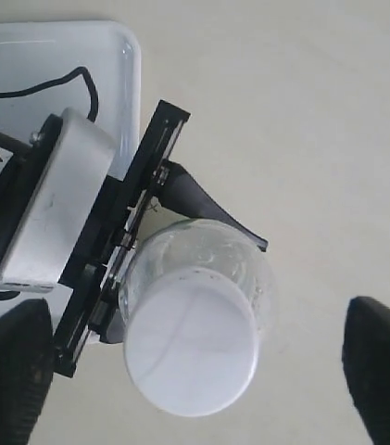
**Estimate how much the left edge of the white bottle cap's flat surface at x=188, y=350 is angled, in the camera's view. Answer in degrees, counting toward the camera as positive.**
-7

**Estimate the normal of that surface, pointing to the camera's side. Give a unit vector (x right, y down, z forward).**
x=-0.10, y=-0.05, z=-0.99

